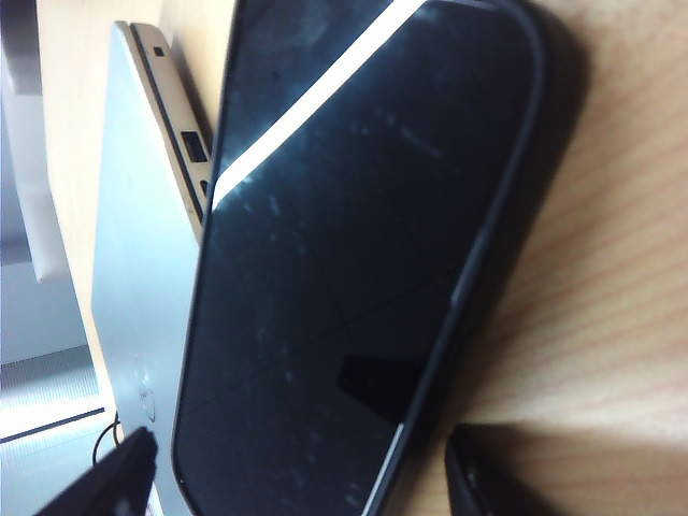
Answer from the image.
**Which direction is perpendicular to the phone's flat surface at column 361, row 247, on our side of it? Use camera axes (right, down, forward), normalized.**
x=-0.75, y=0.14, z=-0.65

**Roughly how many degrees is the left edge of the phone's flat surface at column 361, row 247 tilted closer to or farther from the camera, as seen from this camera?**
47 degrees farther

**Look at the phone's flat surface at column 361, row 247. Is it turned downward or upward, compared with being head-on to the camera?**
down

